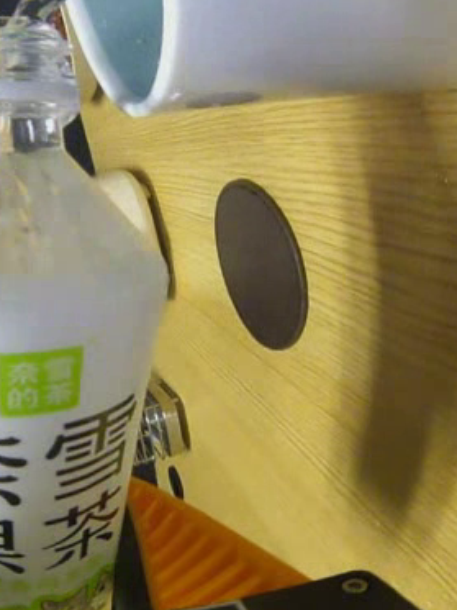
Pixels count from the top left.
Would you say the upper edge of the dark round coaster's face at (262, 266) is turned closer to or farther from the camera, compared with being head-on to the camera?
Closer to the camera.
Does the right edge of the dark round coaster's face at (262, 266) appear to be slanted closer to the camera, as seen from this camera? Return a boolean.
True
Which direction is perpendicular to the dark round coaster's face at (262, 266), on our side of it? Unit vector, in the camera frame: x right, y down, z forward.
x=-0.90, y=0.25, z=-0.36
